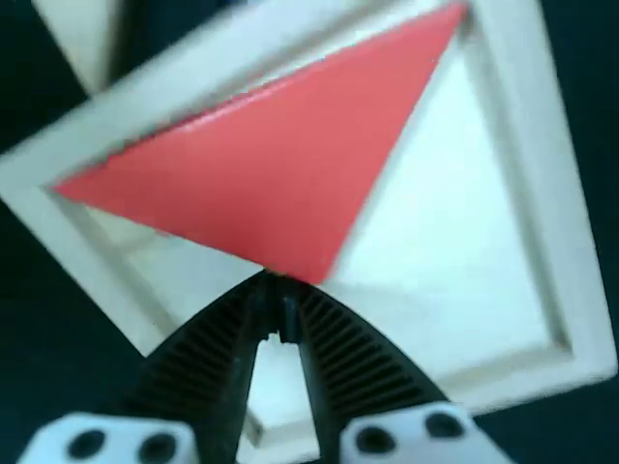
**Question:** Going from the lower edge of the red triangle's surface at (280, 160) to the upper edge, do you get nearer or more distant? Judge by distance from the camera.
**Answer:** nearer

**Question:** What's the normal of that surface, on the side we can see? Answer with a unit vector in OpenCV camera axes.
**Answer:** x=0.02, y=0.48, z=-0.88

